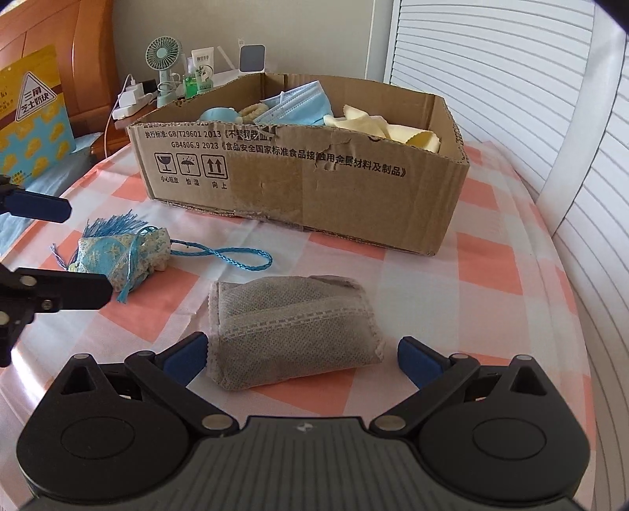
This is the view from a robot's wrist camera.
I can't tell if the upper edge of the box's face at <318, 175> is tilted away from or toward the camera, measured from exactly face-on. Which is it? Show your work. Normal (right, down, forward): (-0.29, 0.67, -0.69)
Result: toward the camera
